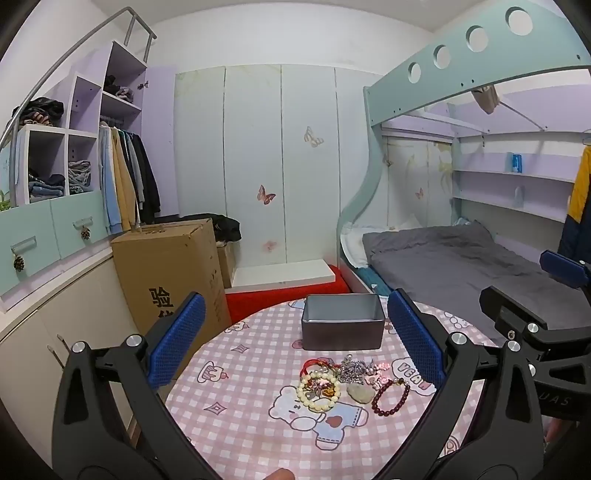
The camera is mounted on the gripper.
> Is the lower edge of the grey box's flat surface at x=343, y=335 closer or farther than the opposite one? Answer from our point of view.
farther
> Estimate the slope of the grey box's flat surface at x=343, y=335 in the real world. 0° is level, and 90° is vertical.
90°
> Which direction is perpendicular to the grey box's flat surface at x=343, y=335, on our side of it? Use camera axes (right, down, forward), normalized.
(-0.15, 0.28, -0.95)
